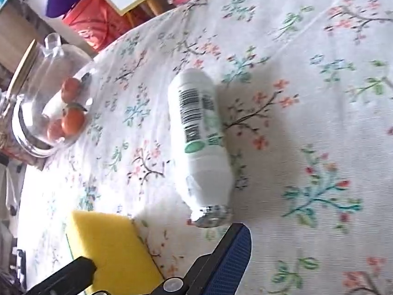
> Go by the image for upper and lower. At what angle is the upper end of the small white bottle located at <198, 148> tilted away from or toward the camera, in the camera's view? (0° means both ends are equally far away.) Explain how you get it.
Ends: upper <192, 68>; lower <211, 227>
Axis, lower to upper (right, down, forward): x=-0.11, y=-0.87, z=0.47
Result: Away from the camera by 30°.
